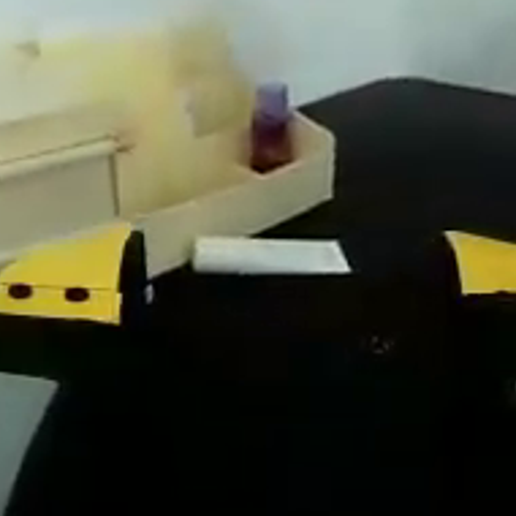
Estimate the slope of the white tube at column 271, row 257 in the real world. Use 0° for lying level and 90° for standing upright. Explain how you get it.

Ends: left column 191, row 254; right column 351, row 256
Axis, right to left (right, down, forward): [-0.96, -0.02, -0.27]
Up: [-0.03, -0.83, -0.56]
Result: 11°

